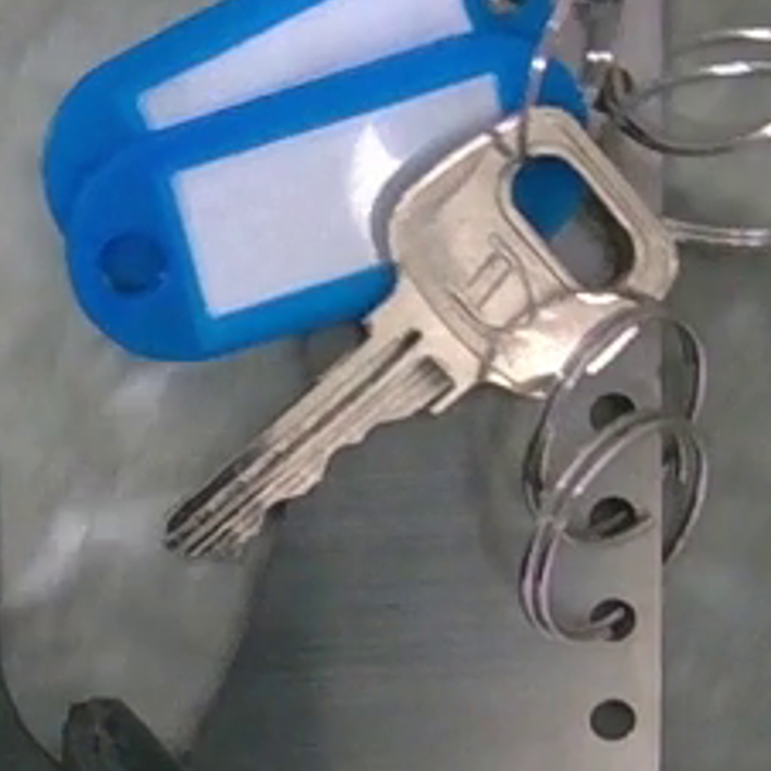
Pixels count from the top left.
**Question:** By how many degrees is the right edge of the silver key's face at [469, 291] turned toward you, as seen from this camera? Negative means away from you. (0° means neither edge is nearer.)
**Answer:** -6

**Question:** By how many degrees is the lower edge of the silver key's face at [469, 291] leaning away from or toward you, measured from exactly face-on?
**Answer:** 8° away

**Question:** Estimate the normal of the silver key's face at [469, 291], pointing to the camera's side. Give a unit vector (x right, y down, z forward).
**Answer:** x=0.05, y=0.20, z=-0.98

